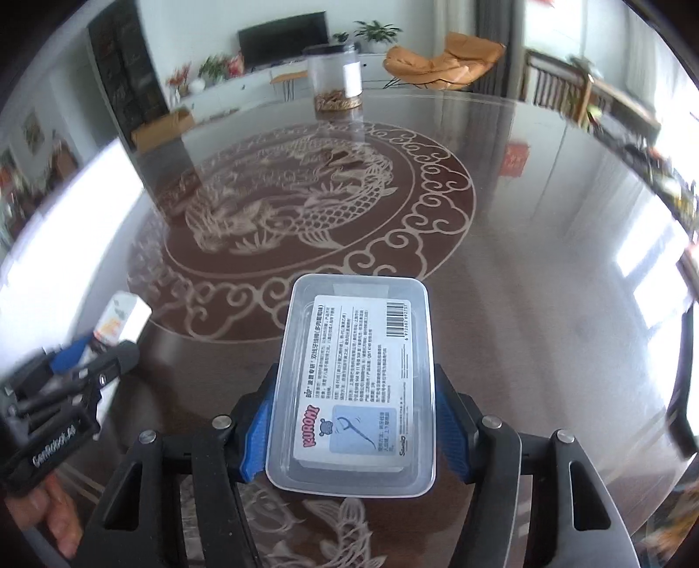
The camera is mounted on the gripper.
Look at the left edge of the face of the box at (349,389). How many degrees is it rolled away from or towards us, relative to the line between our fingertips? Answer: 2 degrees away
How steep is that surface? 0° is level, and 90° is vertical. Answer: 3 degrees
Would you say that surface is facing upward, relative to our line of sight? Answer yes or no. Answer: yes
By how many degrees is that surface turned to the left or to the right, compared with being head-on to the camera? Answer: 2 degrees left
